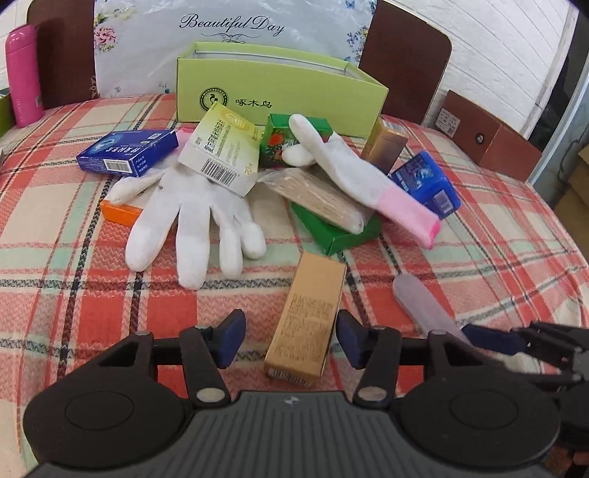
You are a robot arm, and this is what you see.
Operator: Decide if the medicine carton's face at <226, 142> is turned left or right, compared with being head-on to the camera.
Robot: right
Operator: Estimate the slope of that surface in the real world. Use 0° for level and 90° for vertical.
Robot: 27°
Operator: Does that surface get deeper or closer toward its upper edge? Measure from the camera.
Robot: deeper
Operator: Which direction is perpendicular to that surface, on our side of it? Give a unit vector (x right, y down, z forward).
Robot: (0.63, -0.57, -0.52)
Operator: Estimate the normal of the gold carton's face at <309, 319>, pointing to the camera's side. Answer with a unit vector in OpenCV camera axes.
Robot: (0.13, -0.67, -0.73)
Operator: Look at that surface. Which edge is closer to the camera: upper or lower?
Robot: lower
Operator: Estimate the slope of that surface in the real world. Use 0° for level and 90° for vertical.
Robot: 6°
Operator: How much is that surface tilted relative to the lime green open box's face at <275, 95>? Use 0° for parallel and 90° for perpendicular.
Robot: 86°
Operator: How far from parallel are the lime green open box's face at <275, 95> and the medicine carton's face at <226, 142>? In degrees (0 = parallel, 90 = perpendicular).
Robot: 89°
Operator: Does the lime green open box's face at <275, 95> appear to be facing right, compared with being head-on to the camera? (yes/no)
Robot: yes
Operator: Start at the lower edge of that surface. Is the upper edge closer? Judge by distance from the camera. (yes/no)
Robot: yes
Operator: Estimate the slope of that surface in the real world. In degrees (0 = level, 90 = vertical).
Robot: 88°
